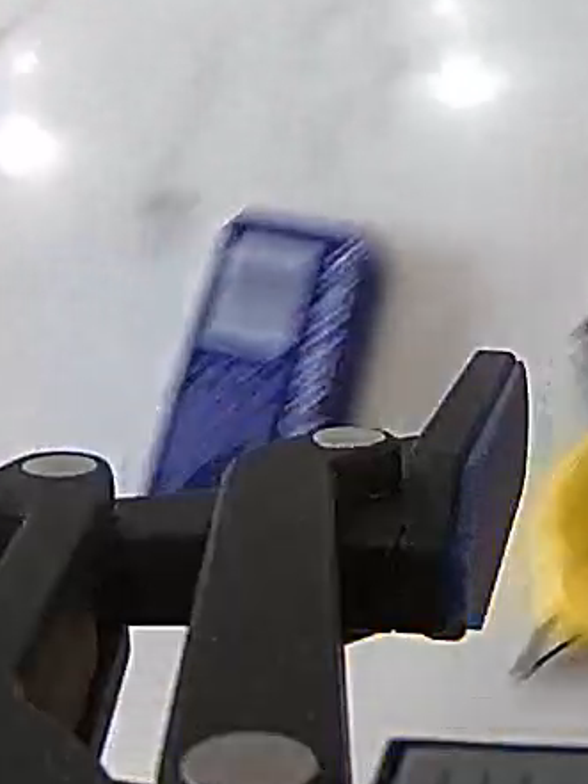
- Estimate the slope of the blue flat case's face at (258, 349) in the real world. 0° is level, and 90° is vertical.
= 1 deg
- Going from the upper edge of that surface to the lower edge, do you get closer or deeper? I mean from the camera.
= Closer
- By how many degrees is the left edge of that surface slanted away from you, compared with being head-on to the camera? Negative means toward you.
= 8
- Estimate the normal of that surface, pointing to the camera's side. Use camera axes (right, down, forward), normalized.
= [-0.10, -0.43, -0.90]
